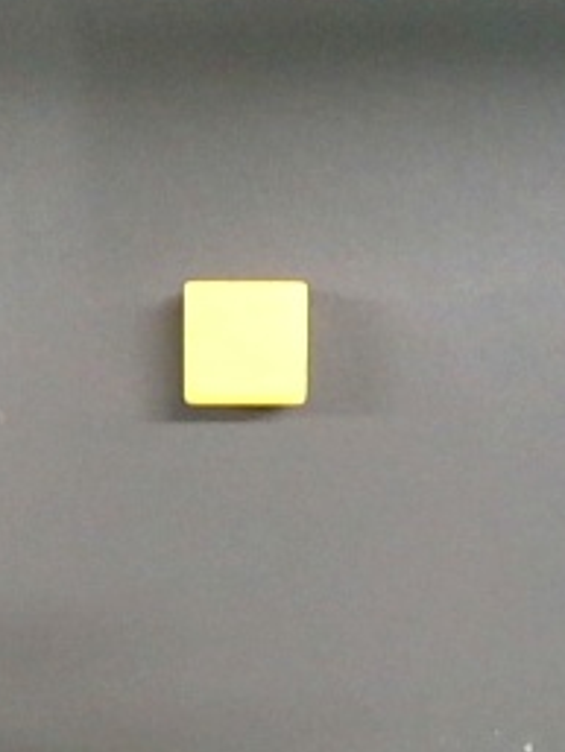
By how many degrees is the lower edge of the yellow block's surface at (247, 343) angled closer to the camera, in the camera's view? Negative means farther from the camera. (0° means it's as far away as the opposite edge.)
-1
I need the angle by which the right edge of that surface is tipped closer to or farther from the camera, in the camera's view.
3° farther from the camera.
